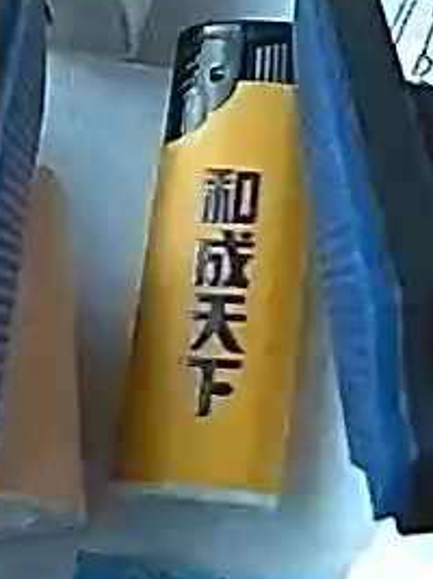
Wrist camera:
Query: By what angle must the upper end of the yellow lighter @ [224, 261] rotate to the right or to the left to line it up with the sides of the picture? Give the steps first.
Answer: Ends: upper [244, 20]; lower [202, 501]
Result: turn it left by 5°
